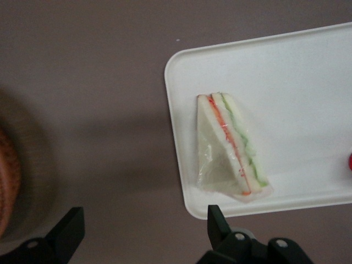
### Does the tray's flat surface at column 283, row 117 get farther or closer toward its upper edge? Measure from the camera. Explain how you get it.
Normal (right, down, forward): [-0.03, 0.19, -0.98]
Result: closer

